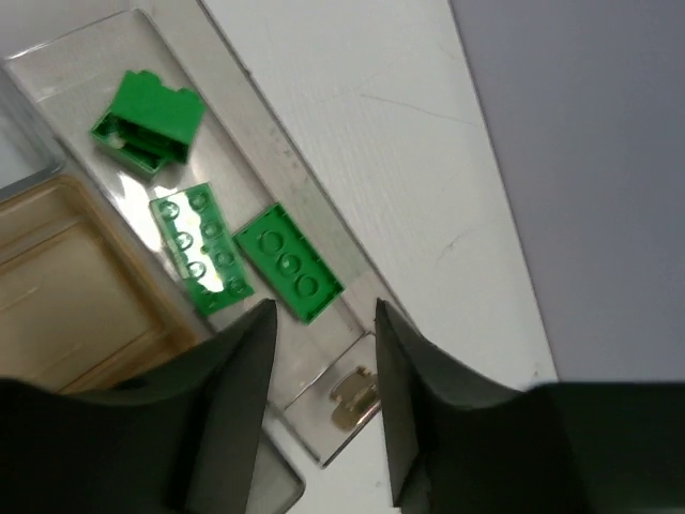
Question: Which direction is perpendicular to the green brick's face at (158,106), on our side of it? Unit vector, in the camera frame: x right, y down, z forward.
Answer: x=0.44, y=-0.08, z=-0.89

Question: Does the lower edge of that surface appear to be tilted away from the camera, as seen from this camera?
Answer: no

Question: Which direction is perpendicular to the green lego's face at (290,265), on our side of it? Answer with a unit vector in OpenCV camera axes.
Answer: x=0.41, y=-0.03, z=-0.91

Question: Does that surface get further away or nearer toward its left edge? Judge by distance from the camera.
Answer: nearer

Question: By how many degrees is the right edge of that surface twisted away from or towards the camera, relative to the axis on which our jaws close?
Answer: 25 degrees away from the camera

